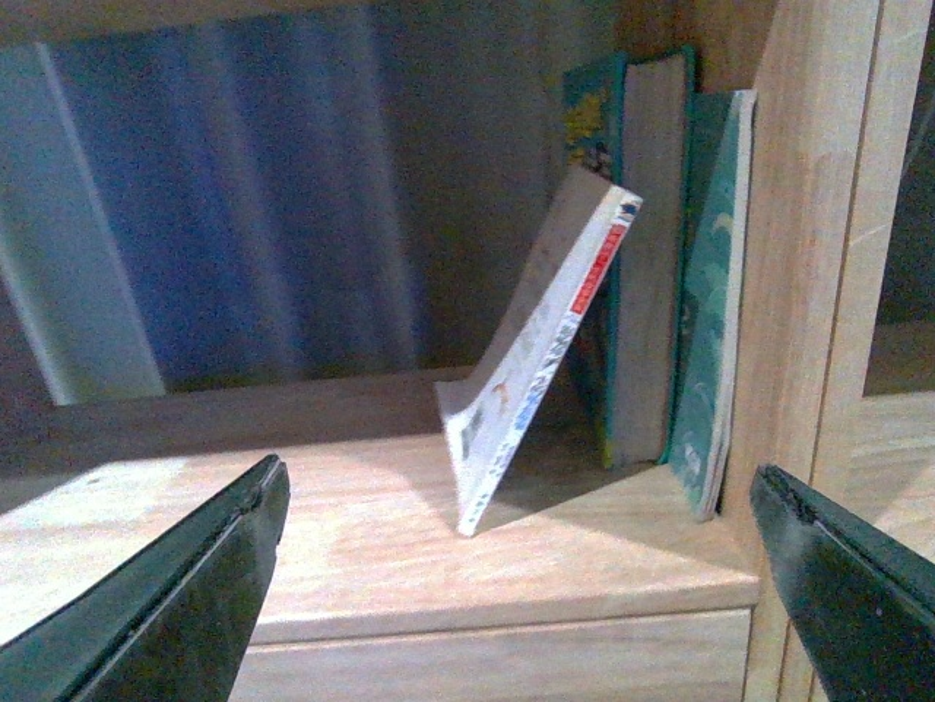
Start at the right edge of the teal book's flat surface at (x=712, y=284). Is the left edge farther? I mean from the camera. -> yes
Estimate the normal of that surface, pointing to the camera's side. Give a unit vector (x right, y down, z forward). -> x=-1.00, y=0.09, z=0.02
